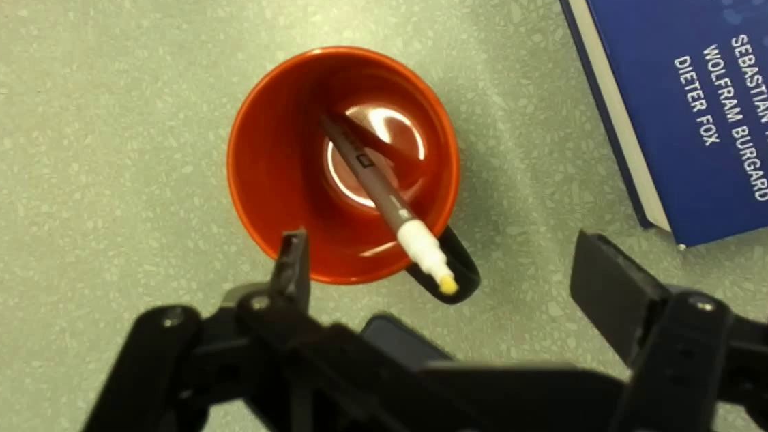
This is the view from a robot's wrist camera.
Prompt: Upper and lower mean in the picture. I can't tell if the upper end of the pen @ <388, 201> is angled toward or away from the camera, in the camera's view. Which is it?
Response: away

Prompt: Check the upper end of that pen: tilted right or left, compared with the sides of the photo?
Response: left

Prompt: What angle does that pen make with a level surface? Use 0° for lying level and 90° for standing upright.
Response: 47 degrees

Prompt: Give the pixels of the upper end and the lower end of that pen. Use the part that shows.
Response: <324, 113> and <455, 292>

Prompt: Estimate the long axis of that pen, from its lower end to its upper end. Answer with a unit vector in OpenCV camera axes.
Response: [-0.39, -0.56, 0.73]

